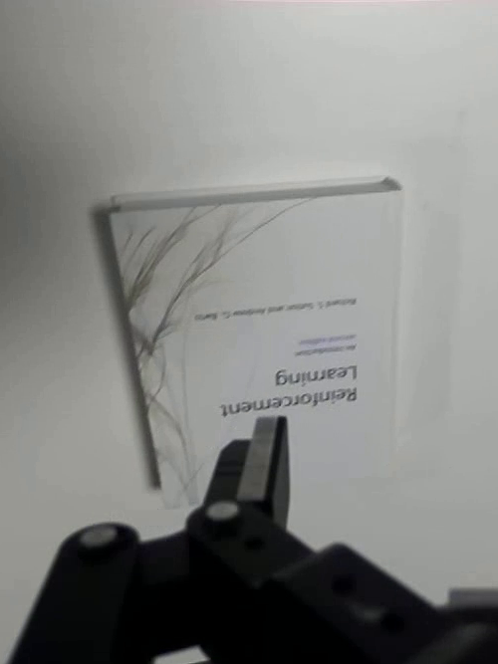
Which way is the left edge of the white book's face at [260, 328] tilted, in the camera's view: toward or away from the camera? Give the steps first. Normal (right, down, forward): (0.12, 0.46, -0.88)
Result: Toward the camera
